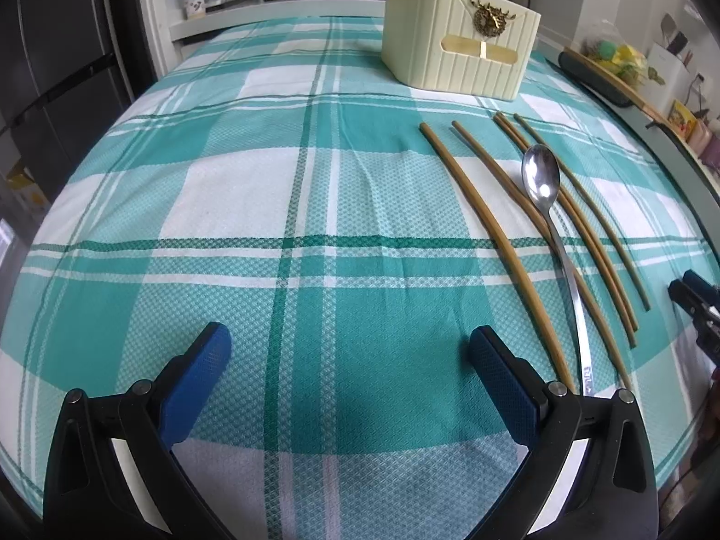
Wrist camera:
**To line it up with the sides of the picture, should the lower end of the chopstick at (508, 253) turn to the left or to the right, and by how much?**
Turn it 29 degrees to the left.

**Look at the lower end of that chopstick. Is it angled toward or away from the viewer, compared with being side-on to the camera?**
Toward the viewer.

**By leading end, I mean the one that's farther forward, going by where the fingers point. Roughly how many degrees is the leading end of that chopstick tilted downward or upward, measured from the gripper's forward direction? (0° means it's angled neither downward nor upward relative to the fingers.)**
39 degrees upward.

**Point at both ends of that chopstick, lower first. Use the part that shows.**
(570, 394) and (420, 124)

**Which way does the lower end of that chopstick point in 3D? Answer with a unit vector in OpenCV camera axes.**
x=0.24, y=0.84, z=-0.49

